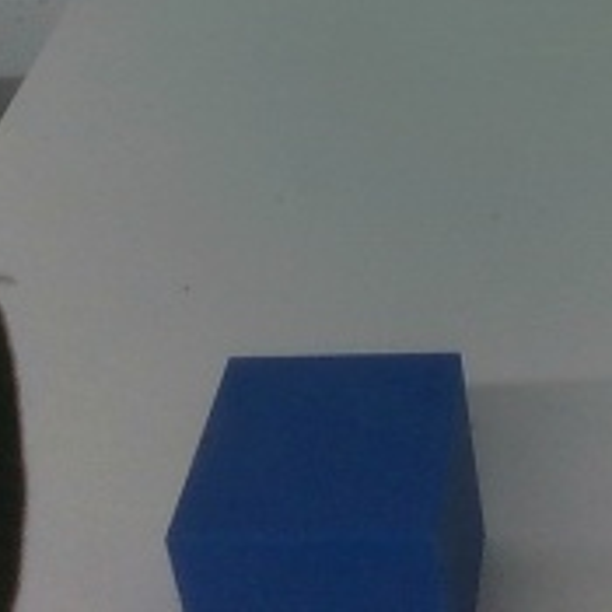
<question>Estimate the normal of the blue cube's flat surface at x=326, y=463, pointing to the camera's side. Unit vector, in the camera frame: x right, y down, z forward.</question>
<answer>x=-0.17, y=-0.75, z=-0.63</answer>
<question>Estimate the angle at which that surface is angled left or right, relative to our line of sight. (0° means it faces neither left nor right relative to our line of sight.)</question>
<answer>13 deg left</answer>
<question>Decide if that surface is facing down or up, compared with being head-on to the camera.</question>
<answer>up</answer>
